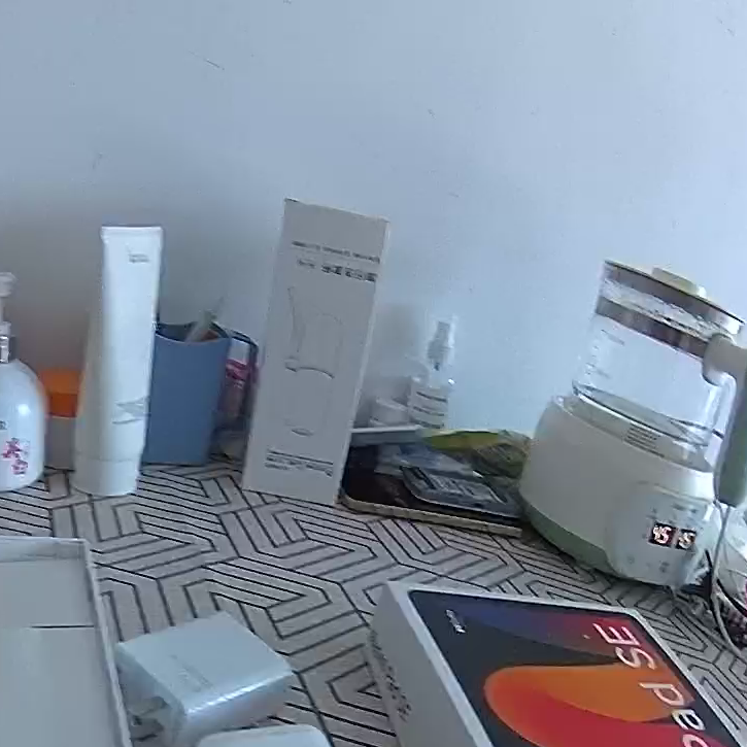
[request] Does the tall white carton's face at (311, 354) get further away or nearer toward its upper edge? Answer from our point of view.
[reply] Nearer
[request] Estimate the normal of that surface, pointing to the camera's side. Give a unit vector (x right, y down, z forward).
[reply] x=0.12, y=0.22, z=-0.97
